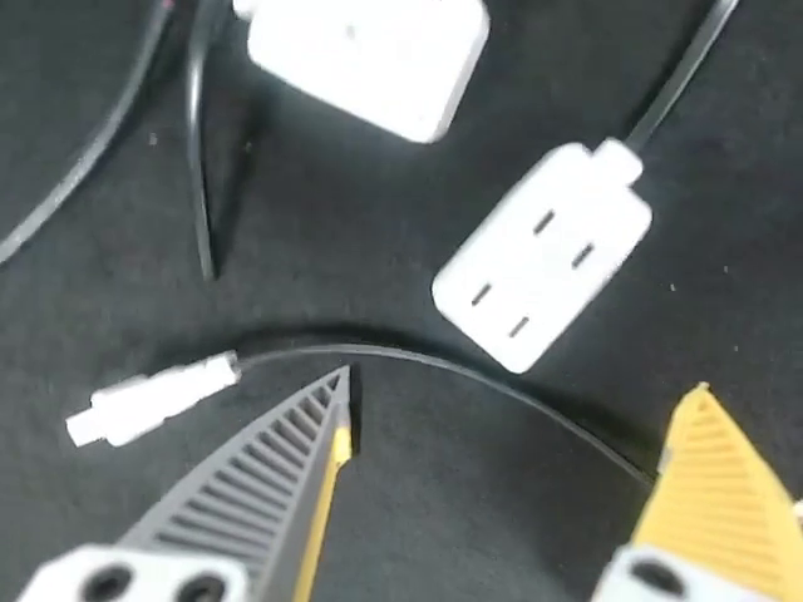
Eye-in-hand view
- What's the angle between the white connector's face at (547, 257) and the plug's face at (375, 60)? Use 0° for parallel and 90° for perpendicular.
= 8°
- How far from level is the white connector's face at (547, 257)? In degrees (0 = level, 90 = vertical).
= 8°
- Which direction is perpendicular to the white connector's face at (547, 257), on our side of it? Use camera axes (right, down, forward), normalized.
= (-0.14, 0.16, -0.98)
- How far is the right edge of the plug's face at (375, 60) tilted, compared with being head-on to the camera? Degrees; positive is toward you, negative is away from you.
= 12
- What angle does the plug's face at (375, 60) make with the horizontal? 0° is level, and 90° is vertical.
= 2°
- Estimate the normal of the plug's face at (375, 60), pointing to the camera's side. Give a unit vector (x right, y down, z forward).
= (-0.16, 0.30, -0.94)
